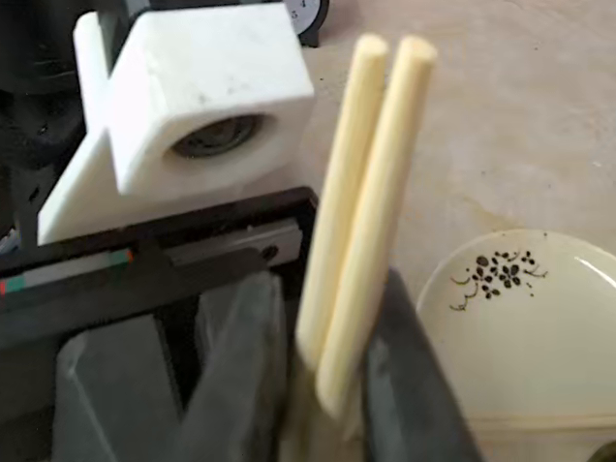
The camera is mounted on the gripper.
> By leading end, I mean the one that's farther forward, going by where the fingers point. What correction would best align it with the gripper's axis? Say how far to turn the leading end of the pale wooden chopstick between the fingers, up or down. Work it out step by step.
Ends: upper x=376, y=35; lower x=301, y=373
Axis, lower to upper (right, down, forward): [0.21, -0.84, -0.50]
Fingers: [0.01, -0.74, 0.67]
Result: turn it 73 degrees down
